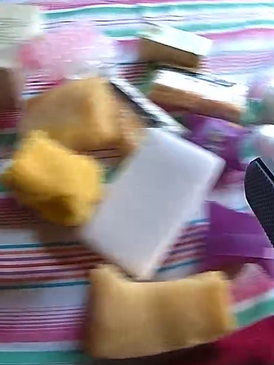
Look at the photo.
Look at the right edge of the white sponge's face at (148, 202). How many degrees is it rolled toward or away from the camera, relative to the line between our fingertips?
Toward by 9 degrees.
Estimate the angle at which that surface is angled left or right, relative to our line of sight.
Left by 3 degrees.
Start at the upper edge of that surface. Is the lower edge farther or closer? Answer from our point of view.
Closer.
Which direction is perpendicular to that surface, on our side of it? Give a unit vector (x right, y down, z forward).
[-0.08, -0.31, -0.95]
